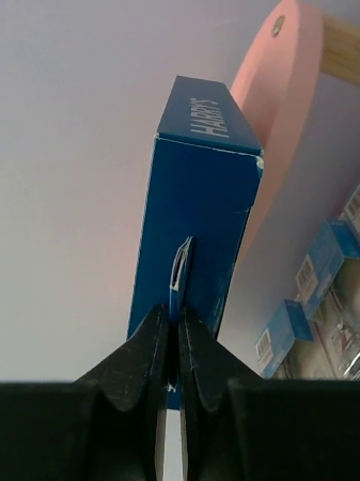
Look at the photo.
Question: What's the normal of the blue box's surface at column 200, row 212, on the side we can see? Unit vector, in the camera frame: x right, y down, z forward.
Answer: x=-0.03, y=0.45, z=-0.89

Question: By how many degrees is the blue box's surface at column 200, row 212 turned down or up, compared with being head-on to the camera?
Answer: down by 23°

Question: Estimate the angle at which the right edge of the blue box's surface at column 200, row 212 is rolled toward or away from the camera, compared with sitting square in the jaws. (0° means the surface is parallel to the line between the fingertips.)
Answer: toward the camera by 3°

